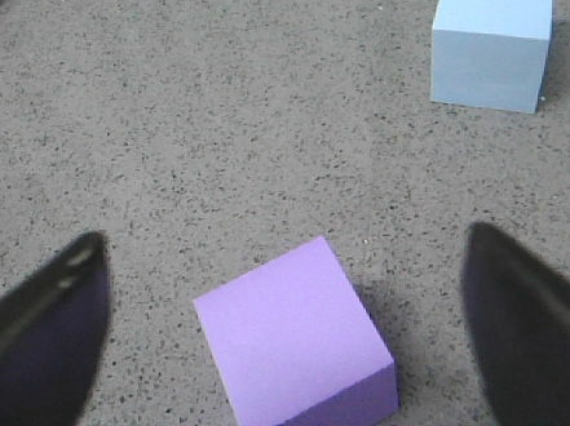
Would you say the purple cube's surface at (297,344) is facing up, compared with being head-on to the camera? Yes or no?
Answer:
Yes
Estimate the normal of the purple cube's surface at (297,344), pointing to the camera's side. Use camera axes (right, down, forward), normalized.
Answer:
(-0.14, -0.50, -0.86)
